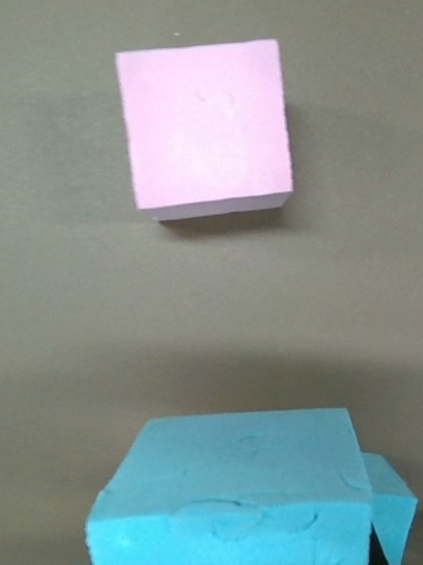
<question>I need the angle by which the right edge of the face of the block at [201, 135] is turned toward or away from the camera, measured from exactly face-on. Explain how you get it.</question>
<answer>Normal (right, down, forward): (-0.02, 0.04, -1.00)
Result: 2 degrees toward</answer>
